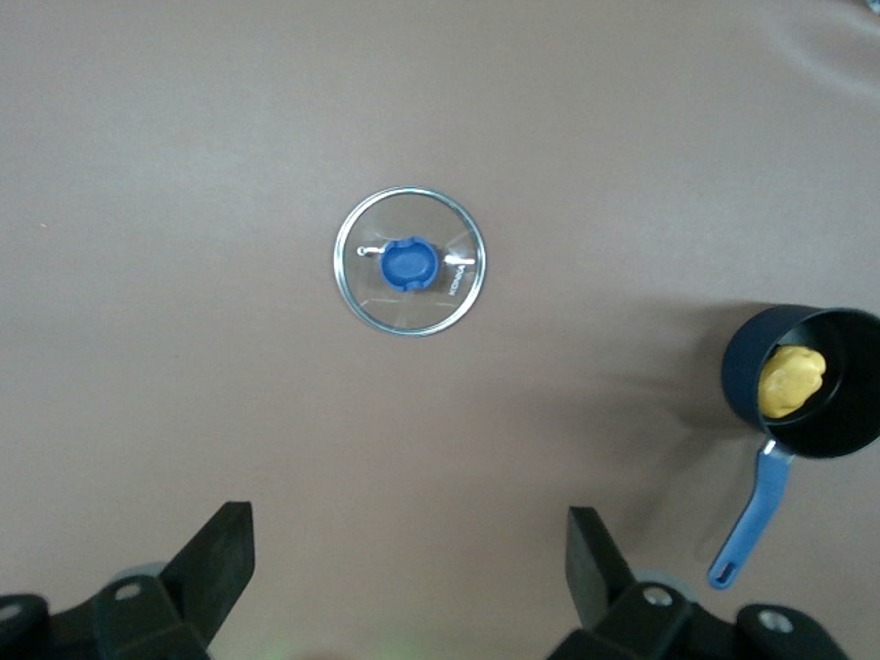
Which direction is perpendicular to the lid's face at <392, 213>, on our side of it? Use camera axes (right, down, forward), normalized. x=0.01, y=0.16, z=-0.99
